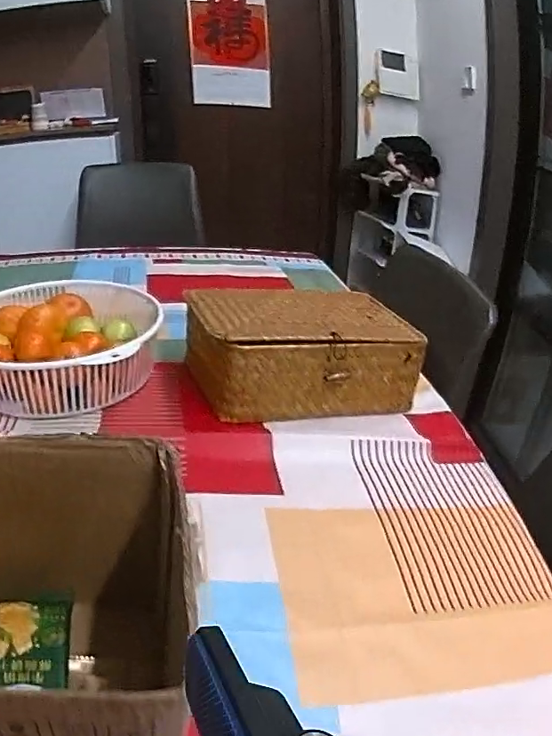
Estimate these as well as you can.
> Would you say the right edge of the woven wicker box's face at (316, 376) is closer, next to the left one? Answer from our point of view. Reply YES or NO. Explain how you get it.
Normal (right, down, forward): (0.36, 0.42, -0.83)
Result: NO
